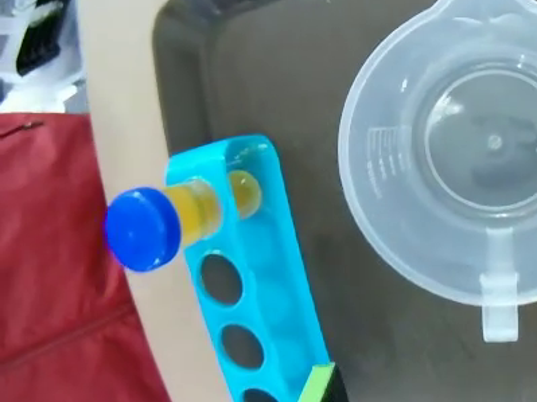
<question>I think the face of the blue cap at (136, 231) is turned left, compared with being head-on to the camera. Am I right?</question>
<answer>yes</answer>
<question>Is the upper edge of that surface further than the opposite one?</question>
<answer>no</answer>
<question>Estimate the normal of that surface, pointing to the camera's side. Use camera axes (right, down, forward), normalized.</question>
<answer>x=-0.33, y=0.13, z=-0.94</answer>
